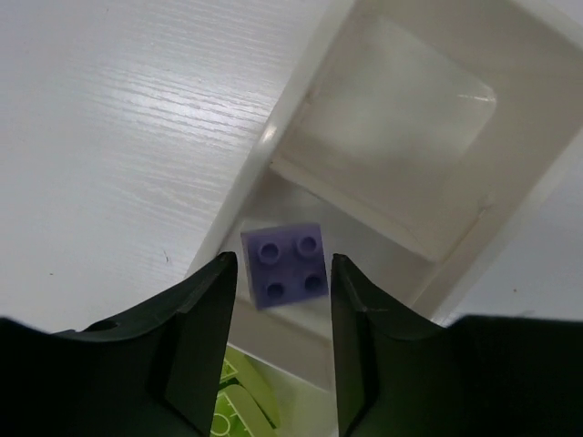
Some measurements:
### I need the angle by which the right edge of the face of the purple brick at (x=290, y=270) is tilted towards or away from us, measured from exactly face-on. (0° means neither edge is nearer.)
2° away

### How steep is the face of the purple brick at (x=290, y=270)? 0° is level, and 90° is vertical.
21°

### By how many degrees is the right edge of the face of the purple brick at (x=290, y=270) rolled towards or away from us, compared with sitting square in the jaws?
3° away

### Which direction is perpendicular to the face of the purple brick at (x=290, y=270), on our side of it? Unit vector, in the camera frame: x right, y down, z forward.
[0.05, -0.05, -1.00]

